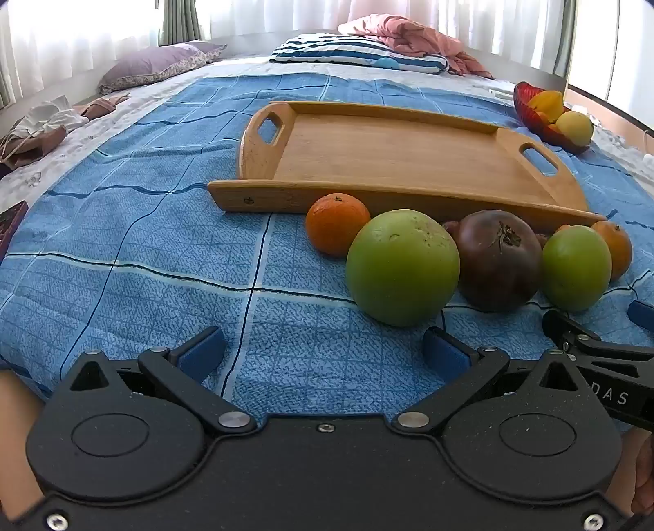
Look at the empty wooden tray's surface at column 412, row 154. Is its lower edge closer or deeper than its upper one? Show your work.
Normal (right, down, forward): (0.03, -0.70, -0.71)
Result: Closer
